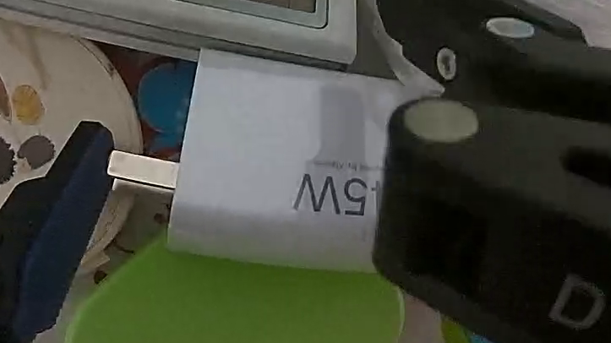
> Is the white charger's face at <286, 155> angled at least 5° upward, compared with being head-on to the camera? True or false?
true
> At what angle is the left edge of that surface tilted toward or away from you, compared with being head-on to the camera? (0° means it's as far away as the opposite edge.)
toward by 10°
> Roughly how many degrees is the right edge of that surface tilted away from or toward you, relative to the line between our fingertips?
away by 6°
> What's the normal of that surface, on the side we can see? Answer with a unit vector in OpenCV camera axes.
x=0.19, y=-0.29, z=-0.94
